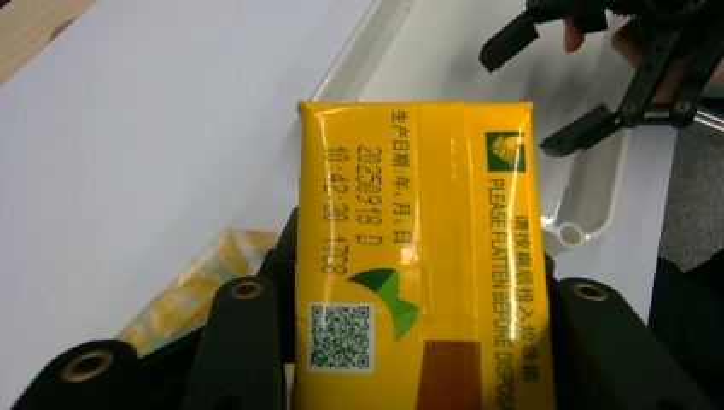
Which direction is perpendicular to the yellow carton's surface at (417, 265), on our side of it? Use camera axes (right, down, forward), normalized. [0.00, -0.15, -0.99]
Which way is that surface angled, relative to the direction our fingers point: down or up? Up
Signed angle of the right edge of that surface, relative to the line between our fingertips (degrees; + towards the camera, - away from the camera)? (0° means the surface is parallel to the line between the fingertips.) 0
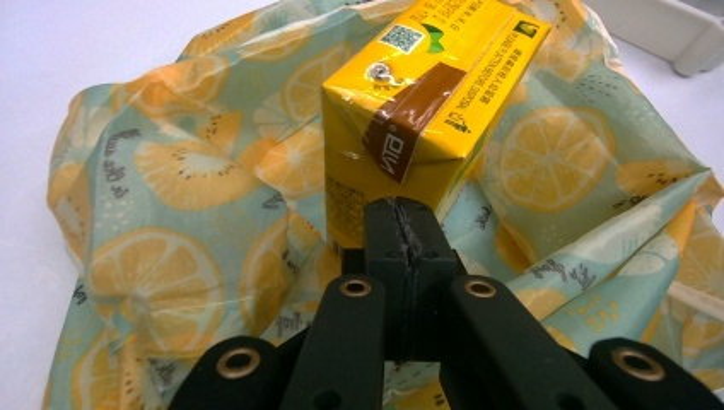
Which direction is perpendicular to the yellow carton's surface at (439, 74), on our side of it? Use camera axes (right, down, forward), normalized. [0.07, -0.45, -0.89]
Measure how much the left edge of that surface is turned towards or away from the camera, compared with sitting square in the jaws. Towards the camera by 4 deg
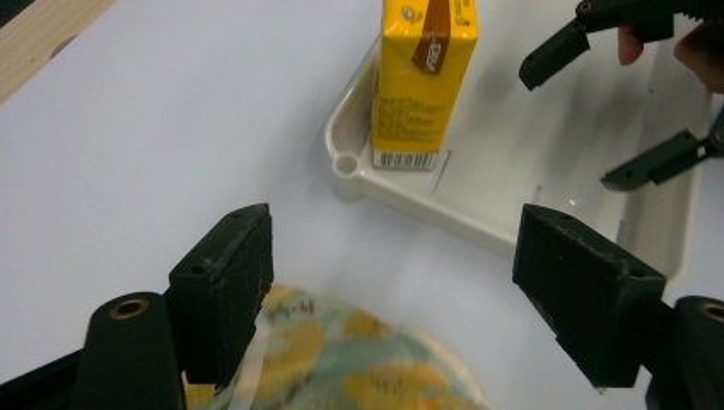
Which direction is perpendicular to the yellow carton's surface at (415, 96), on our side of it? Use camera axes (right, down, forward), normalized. [-0.03, 0.89, -0.46]
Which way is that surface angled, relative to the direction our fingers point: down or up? Down
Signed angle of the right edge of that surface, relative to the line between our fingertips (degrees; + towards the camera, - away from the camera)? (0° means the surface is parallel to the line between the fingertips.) 2
